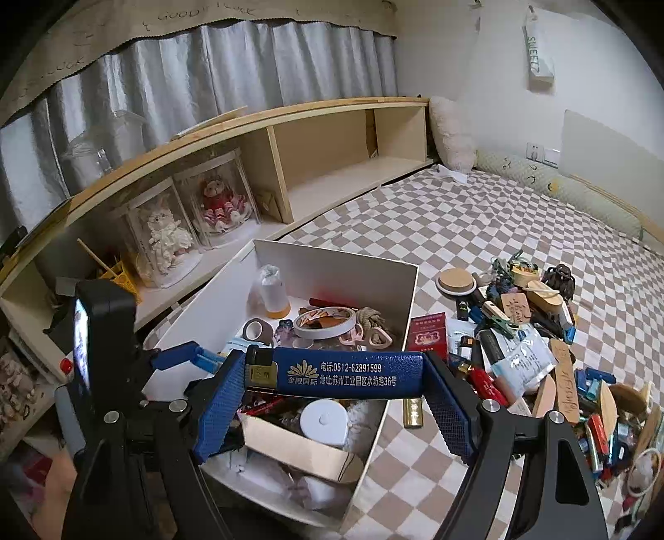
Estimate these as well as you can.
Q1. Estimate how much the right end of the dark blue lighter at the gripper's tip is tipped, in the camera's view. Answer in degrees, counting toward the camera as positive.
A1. 1

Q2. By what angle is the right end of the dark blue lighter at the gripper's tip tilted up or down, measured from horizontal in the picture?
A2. down by 4 degrees

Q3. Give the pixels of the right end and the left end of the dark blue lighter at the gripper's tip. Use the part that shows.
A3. 423,378 and 244,365

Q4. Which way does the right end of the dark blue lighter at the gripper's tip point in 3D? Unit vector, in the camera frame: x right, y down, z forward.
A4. (1.00, 0.06, -0.04)

